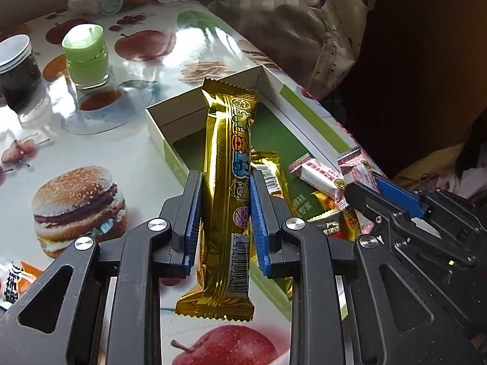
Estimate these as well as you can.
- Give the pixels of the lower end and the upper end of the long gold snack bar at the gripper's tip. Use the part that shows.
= x=220, y=321 and x=230, y=79
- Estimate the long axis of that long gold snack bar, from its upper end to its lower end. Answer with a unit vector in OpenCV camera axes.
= x=-0.01, y=0.95, z=-0.30
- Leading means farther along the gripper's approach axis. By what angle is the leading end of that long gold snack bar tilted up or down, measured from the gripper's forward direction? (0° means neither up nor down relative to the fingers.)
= Up by 42°
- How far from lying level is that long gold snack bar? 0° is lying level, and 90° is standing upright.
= 8°
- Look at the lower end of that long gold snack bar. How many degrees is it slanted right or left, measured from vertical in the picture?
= Left by 2°
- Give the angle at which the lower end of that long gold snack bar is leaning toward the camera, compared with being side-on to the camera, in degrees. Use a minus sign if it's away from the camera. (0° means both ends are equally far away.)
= 17
